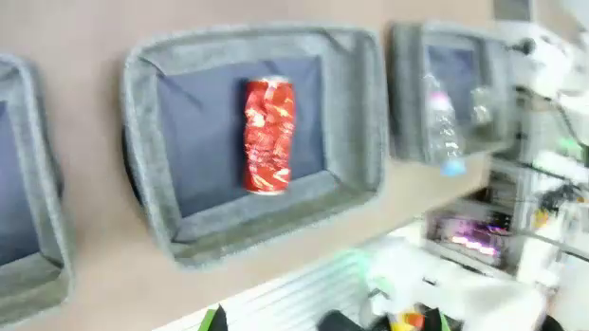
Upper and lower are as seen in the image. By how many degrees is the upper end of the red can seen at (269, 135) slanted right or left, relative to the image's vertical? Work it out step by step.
Ends: upper (270, 76); lower (267, 194)
Result: 1 deg right

